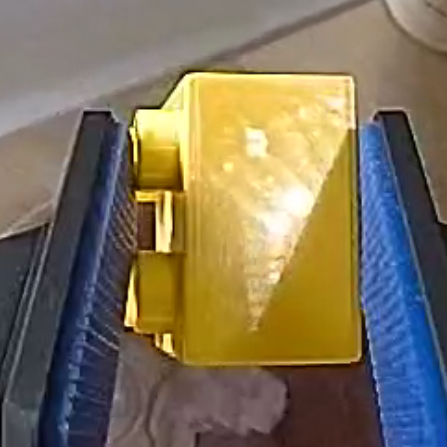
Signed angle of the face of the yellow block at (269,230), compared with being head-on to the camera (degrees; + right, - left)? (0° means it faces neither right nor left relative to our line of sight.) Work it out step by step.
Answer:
Normal (right, down, forward): [0.12, -0.01, -0.99]
Result: 9
